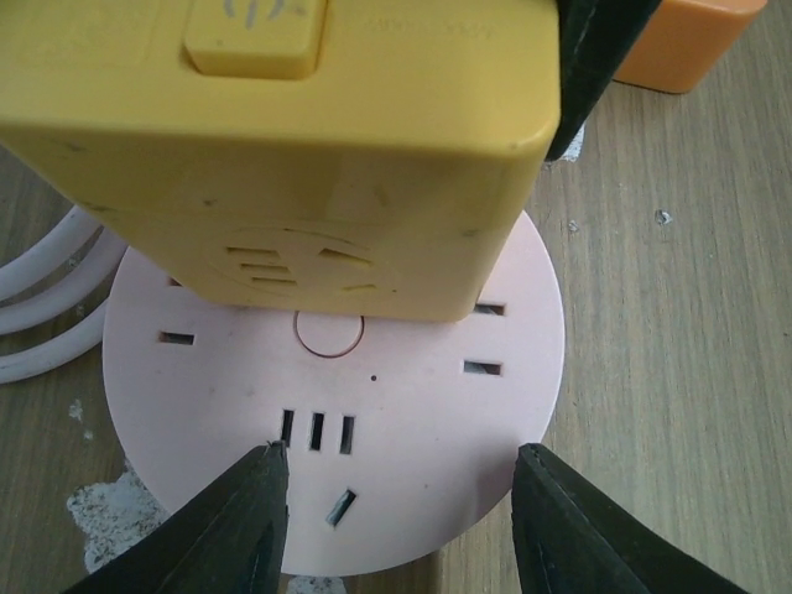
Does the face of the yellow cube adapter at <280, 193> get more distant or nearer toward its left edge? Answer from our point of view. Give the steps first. Normal (right, down, forward): [-0.07, 0.94, -0.32]
Result: more distant
